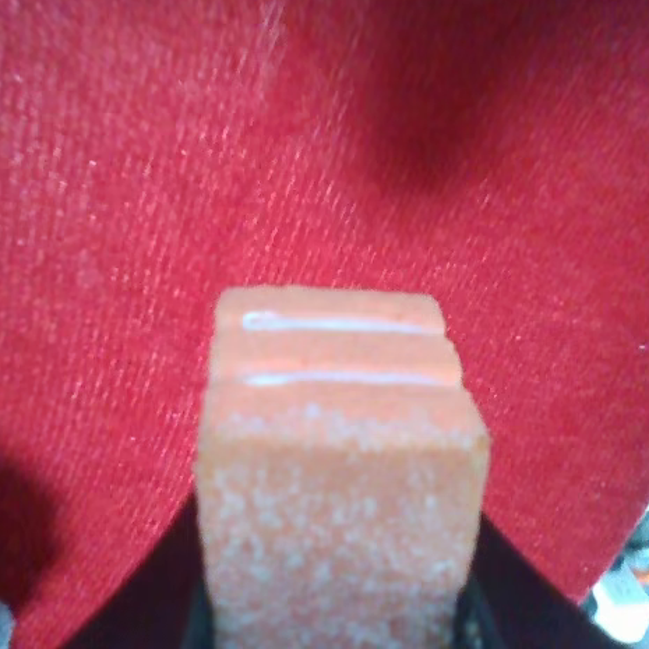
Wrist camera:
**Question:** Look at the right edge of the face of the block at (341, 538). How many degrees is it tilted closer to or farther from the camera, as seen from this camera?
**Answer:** 5° farther.

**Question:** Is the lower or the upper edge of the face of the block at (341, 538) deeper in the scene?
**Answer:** Lower.

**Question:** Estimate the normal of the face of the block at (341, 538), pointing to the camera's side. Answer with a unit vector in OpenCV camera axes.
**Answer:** x=0.06, y=0.43, z=-0.90

